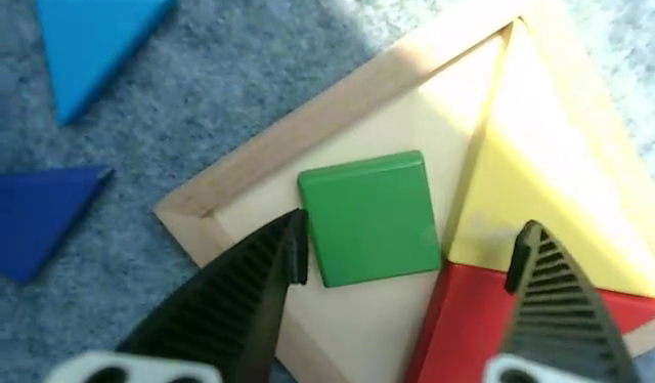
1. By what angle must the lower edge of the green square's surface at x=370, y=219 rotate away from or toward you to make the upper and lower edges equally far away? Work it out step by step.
Normal (right, down, forward): (-0.05, 0.38, -0.92)
Result: Turn it 26° toward me
